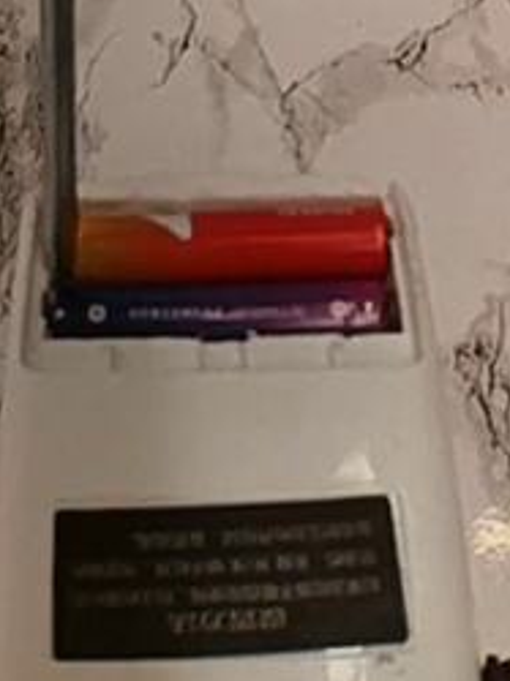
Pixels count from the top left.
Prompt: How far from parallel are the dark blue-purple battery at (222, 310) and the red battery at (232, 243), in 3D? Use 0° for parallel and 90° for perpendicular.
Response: 1°

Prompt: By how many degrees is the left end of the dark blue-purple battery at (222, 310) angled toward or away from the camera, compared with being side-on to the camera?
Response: Toward by 2°

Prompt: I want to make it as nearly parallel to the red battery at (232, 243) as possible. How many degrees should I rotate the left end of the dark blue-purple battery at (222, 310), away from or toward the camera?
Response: Turn it toward the camera by 1°

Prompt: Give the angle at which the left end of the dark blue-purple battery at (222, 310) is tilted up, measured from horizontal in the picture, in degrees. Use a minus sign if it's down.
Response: -1

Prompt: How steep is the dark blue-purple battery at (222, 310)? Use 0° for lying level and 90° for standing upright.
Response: 17°

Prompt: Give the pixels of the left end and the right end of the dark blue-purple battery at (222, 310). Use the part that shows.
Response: (47, 312) and (396, 307)

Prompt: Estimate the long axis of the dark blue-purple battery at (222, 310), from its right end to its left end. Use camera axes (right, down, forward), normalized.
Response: x=-1.00, y=0.02, z=-0.06

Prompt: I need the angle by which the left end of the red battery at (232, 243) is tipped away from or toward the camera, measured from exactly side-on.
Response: Toward by 3°

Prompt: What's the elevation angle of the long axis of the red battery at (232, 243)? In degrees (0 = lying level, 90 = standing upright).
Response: 17°

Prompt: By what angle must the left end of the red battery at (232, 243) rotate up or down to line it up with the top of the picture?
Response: Turn it up by 2°

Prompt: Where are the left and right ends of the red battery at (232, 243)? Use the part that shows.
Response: (76, 247) and (389, 239)

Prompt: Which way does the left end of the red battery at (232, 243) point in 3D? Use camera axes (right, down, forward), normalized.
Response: x=-1.00, y=0.03, z=-0.07

